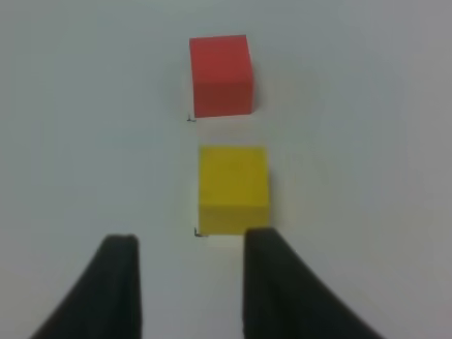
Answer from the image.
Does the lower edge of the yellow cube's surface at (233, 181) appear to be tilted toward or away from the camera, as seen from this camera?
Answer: toward
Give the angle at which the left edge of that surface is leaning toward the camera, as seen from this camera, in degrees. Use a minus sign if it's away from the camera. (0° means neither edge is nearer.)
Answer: 2
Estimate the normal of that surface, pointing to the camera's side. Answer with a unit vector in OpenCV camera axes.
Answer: x=0.02, y=-0.40, z=-0.92
